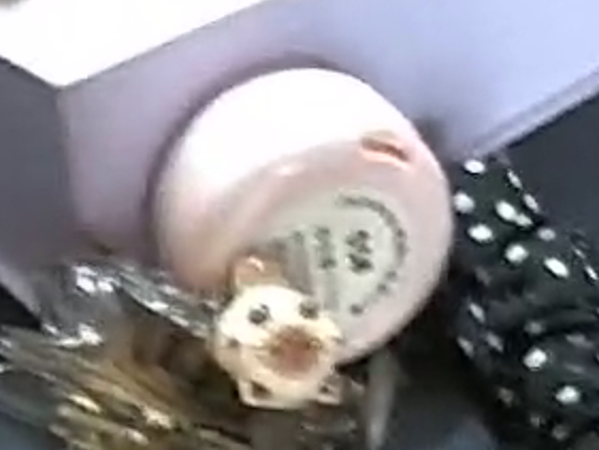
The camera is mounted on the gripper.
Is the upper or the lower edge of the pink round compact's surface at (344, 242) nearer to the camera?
The upper edge
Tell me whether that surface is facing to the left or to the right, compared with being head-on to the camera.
To the right
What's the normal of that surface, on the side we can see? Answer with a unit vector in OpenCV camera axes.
[0.42, 0.50, -0.76]
